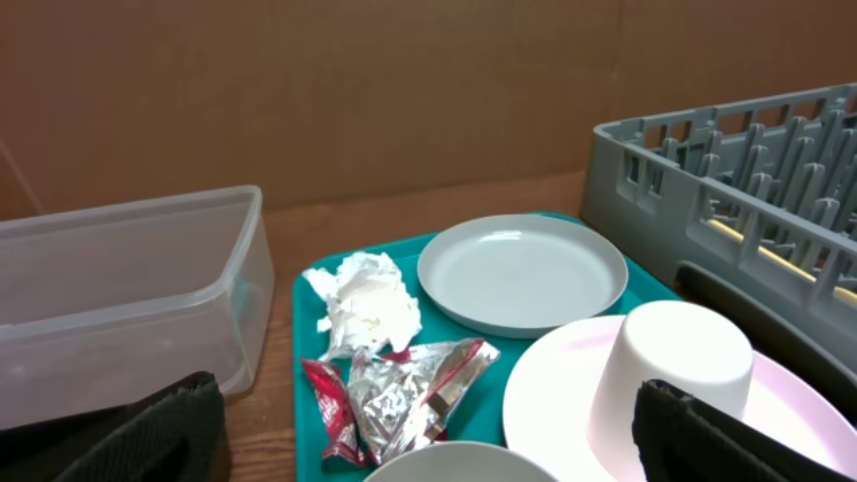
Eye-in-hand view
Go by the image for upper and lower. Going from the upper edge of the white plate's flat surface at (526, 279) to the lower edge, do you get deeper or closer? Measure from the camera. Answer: closer
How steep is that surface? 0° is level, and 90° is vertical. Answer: 3°
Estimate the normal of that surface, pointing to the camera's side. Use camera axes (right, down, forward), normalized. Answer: (-0.09, -0.85, -0.52)
